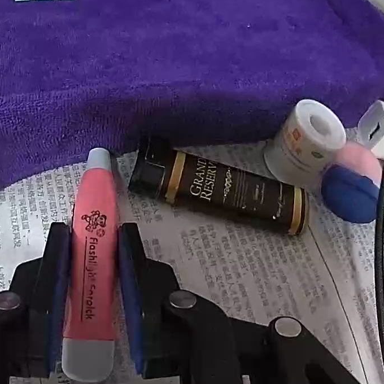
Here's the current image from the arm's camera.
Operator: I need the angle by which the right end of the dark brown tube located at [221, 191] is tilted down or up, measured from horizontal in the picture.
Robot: 16 deg down
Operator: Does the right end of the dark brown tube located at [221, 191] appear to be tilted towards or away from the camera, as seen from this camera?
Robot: away
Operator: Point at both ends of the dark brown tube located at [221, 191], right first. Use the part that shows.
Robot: [307, 216] and [133, 165]
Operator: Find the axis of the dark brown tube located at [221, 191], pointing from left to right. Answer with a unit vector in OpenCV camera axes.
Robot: x=0.95, y=0.28, z=0.16
